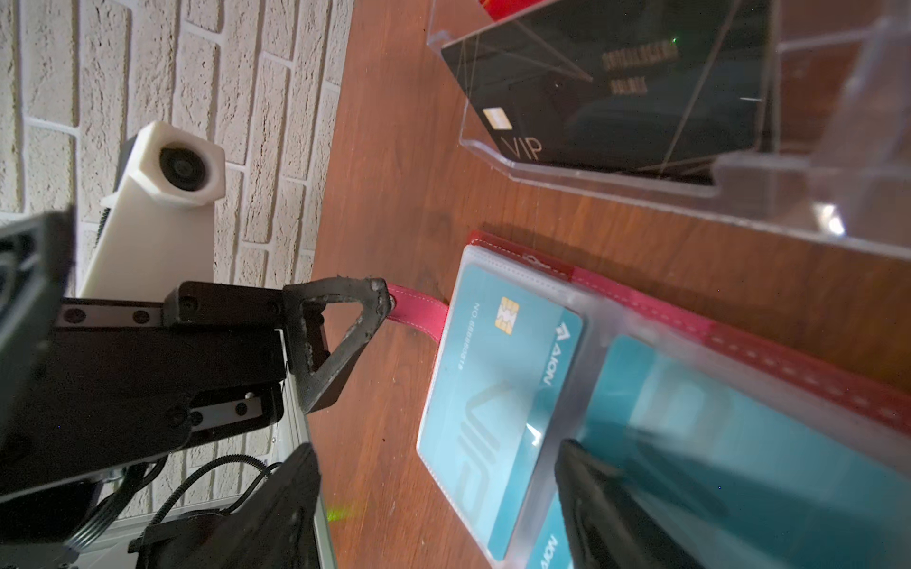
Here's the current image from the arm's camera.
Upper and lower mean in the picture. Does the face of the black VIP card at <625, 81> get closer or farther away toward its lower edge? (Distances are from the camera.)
farther away
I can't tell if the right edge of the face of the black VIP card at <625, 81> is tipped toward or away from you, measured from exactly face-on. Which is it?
toward me
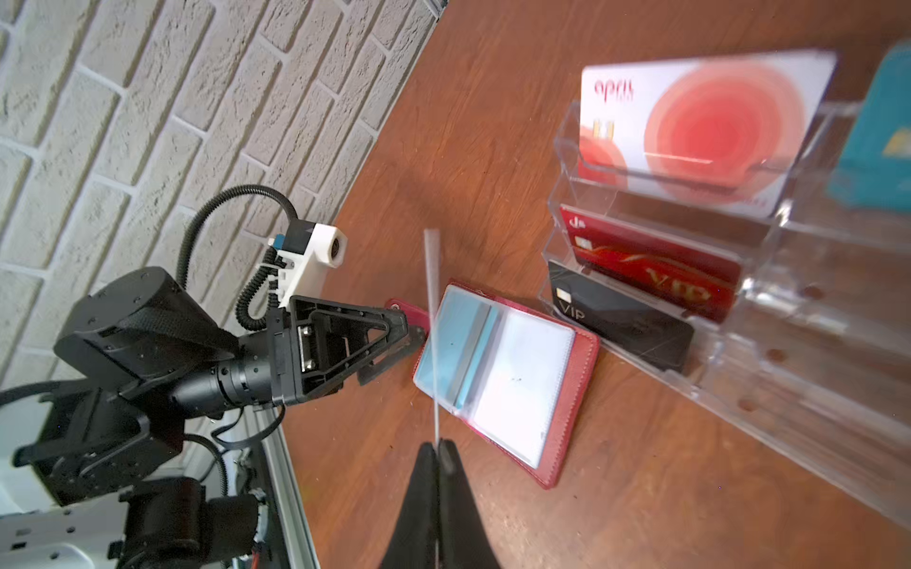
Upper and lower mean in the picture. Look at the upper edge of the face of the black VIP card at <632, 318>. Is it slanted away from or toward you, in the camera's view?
toward me
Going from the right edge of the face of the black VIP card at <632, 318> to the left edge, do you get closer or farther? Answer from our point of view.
farther
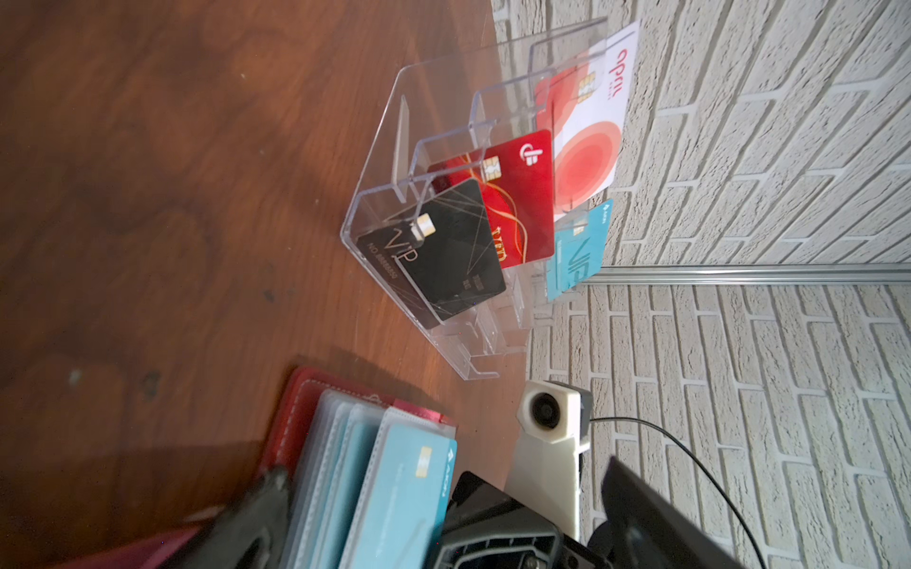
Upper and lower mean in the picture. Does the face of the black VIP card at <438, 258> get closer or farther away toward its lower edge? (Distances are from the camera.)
farther away
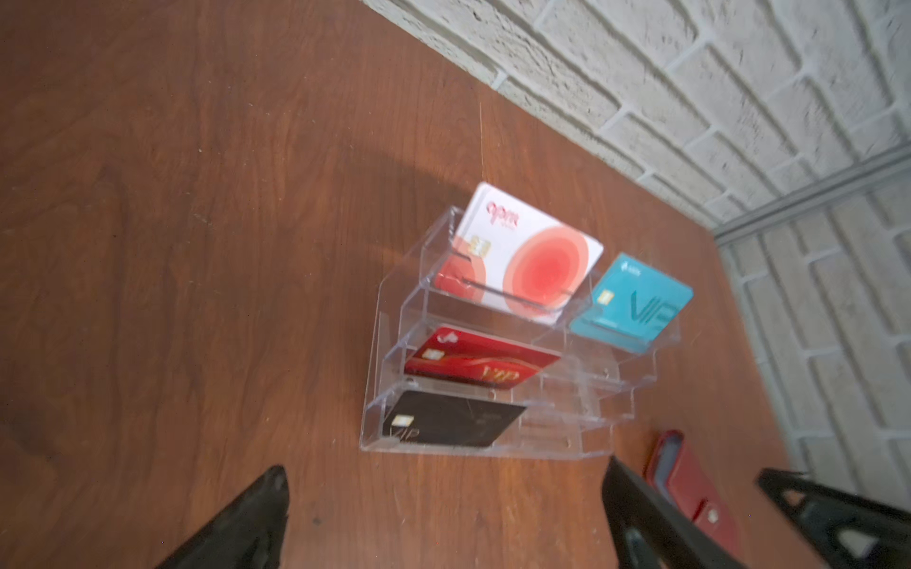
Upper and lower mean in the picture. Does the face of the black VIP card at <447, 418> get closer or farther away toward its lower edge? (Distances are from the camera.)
farther away
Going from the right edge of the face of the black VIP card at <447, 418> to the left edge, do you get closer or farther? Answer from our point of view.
closer
